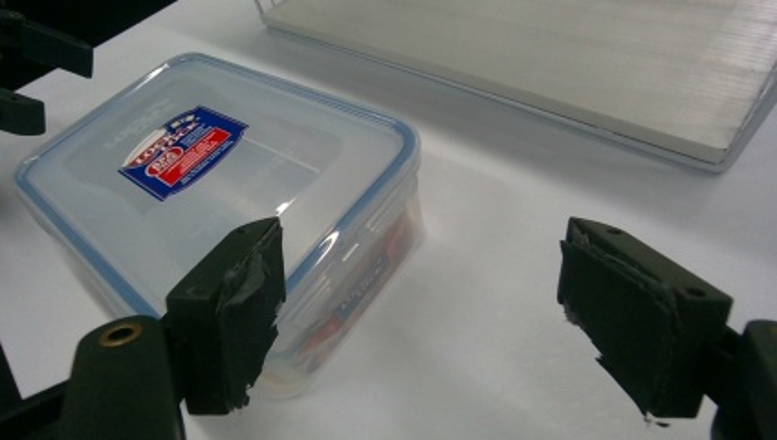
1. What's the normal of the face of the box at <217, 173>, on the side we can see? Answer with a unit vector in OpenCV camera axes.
[-0.16, -0.54, -0.83]
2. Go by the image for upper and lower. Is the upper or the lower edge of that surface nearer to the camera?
lower
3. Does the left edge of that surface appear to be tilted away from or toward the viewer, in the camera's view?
away
